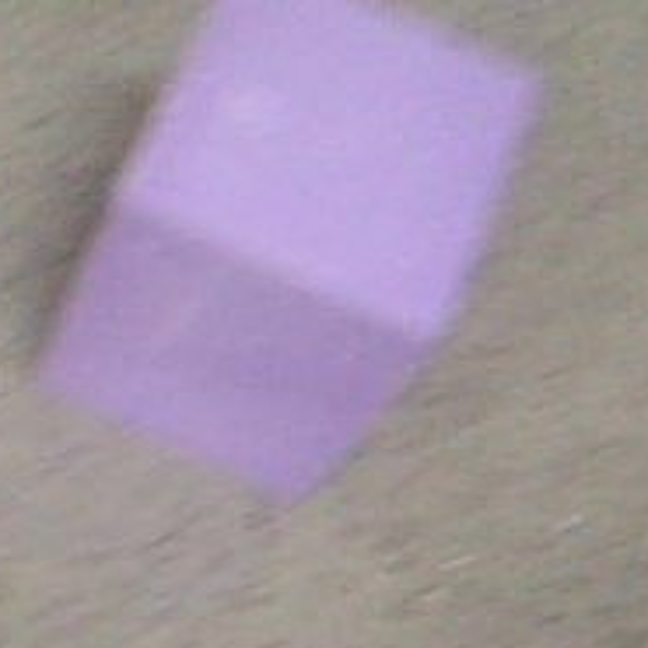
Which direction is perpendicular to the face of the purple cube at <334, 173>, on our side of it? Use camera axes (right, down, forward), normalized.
(0.37, -0.52, -0.77)
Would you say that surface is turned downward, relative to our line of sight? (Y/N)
N
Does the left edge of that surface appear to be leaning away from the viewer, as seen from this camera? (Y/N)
N
